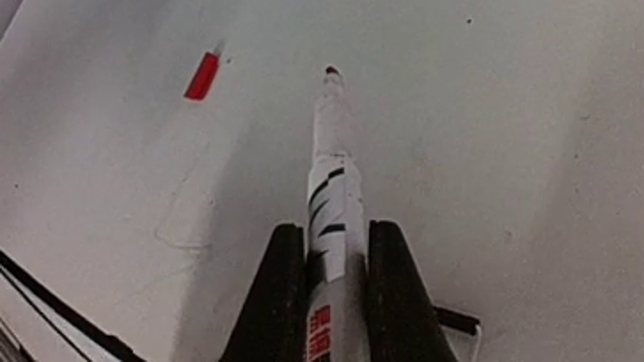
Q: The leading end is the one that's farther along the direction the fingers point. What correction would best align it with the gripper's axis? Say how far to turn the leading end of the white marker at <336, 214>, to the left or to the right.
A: turn it 1° right
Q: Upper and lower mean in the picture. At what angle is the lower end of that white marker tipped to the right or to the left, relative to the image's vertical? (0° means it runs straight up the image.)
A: 1° right
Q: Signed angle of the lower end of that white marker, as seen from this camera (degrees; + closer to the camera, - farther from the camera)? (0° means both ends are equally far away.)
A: 49
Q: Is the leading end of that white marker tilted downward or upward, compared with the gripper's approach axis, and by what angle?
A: 8° down
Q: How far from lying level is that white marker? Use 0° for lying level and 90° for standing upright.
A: 33°
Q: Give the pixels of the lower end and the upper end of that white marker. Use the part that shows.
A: <338, 361> and <334, 68>
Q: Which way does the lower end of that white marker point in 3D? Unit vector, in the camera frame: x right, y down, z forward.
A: x=-0.01, y=0.66, z=-0.75
